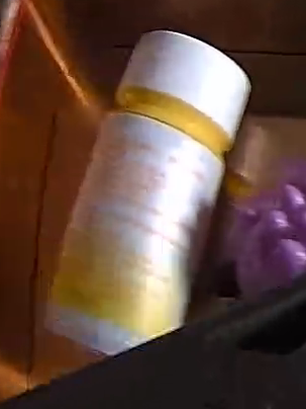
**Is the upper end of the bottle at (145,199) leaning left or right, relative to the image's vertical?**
right

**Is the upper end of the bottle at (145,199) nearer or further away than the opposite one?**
further away

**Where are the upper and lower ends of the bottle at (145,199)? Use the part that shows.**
(205,43) and (100,359)

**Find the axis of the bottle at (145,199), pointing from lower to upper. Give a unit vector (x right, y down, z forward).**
[0.36, -0.91, 0.22]

